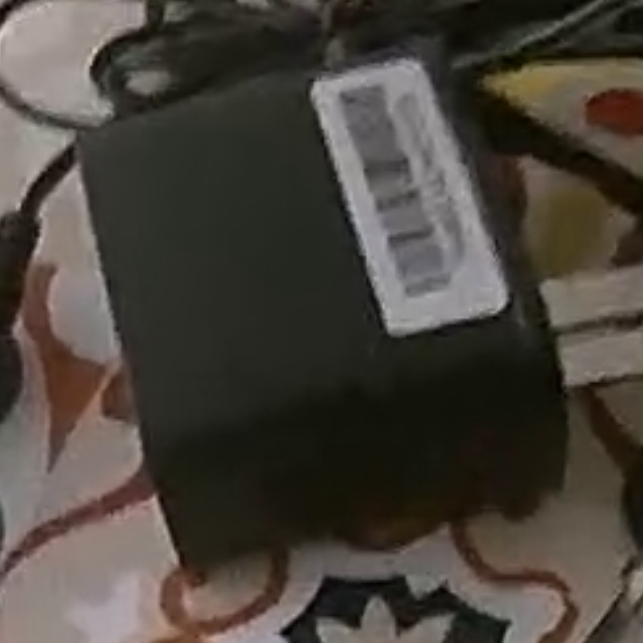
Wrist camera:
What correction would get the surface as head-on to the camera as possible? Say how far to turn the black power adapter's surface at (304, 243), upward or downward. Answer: Turn it down by 38 degrees.
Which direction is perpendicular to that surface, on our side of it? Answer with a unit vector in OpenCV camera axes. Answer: x=-0.13, y=-0.57, z=-0.81
